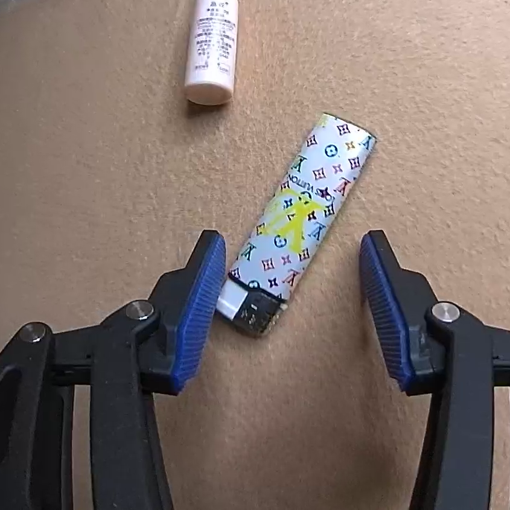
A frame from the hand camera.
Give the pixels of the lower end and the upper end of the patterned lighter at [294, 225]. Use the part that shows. [233, 325] and [352, 123]
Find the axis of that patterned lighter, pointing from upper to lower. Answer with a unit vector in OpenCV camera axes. [-0.50, 0.85, 0.16]
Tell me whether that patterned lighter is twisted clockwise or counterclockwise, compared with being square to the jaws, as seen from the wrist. Clockwise.
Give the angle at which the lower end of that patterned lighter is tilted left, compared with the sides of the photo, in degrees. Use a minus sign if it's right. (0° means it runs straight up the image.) 30
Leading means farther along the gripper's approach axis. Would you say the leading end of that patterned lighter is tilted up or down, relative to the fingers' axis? Up.
